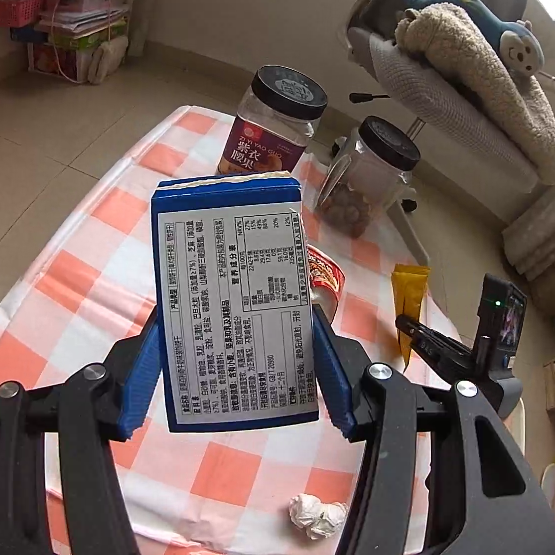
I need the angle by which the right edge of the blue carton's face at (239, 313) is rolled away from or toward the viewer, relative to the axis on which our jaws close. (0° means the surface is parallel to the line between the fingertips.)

0 degrees

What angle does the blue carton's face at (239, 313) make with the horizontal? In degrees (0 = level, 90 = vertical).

33 degrees

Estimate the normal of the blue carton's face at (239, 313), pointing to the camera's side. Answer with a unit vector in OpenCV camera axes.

[0.14, 0.00, -0.99]

